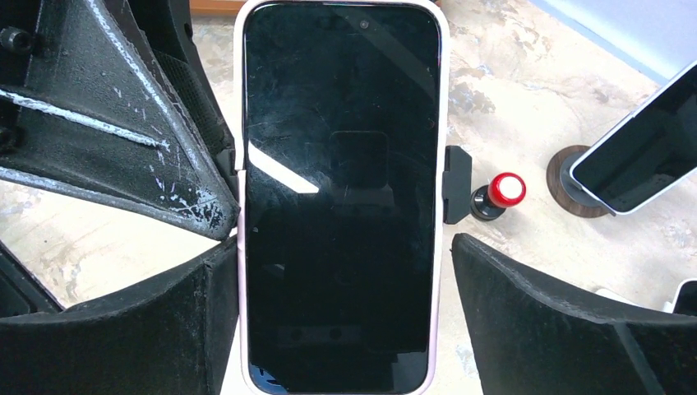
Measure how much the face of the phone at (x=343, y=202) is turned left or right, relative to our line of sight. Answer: left by 1°
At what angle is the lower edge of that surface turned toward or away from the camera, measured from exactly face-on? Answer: away from the camera by 5°
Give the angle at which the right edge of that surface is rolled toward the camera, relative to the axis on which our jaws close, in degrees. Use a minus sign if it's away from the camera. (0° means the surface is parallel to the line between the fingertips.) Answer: -1
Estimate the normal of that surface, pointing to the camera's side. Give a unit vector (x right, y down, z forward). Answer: x=0.00, y=0.08, z=-1.00
